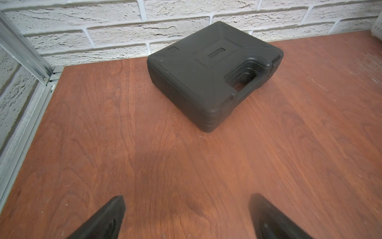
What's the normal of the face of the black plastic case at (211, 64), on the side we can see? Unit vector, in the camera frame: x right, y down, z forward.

(0.00, -0.54, -0.84)

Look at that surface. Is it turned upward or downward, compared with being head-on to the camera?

upward

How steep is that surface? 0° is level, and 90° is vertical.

1°

